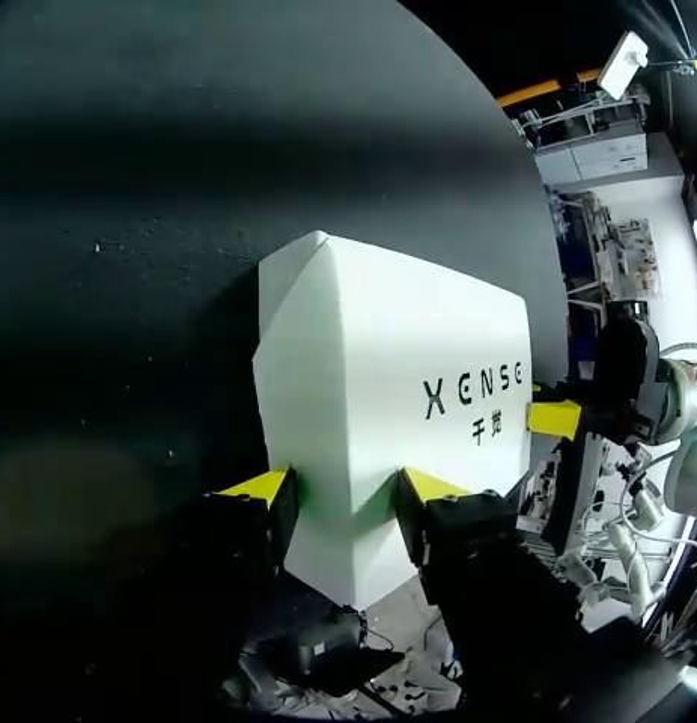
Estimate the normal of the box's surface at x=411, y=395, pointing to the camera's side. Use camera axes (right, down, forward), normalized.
[0.65, -0.02, -0.76]
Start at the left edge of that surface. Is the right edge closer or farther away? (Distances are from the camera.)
farther away
